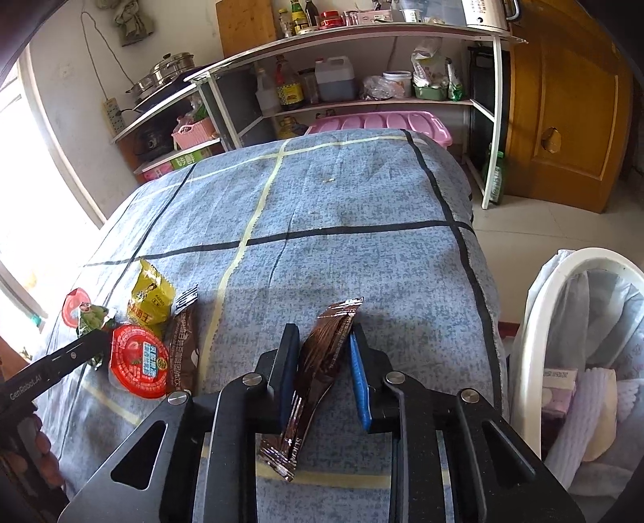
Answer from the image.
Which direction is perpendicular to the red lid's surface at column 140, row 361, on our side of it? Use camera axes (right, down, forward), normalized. (0.86, -0.50, -0.14)
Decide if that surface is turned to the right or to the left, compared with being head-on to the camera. Right.
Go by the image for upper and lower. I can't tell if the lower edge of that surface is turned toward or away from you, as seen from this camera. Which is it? Toward.
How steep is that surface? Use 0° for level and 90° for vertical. 76°.
